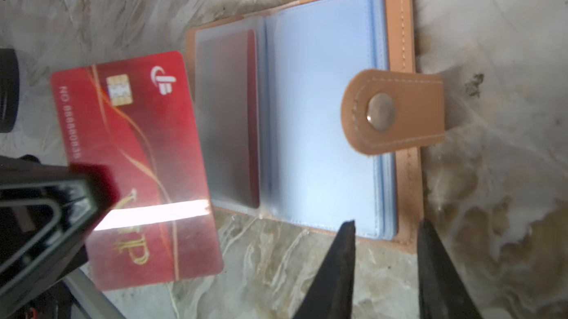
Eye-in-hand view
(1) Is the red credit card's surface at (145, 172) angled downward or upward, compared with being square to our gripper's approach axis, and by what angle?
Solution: up by 22 deg
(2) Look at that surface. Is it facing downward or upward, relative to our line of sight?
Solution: down
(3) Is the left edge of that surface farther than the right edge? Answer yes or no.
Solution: yes
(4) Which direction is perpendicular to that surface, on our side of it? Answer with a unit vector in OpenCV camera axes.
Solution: [-0.30, 0.32, -0.90]
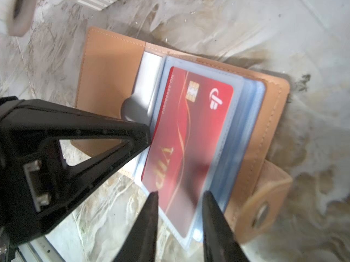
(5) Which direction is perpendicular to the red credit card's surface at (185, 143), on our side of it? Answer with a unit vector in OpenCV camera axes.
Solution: [-0.70, 0.03, -0.72]
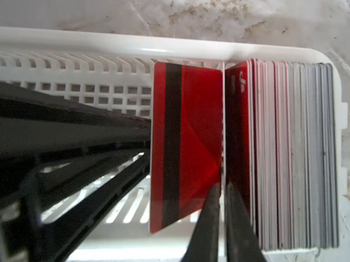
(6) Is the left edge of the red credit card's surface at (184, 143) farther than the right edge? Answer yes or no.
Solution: no
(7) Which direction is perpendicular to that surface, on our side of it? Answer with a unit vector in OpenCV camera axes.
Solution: [0.16, 0.15, -0.98]
